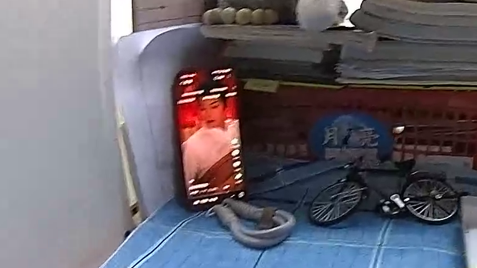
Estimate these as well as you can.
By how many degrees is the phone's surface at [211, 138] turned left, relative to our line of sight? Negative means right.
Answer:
0
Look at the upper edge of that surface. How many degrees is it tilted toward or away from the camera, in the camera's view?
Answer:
5° away from the camera
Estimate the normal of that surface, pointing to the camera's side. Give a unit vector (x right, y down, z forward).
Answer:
[0.06, -0.09, -0.99]
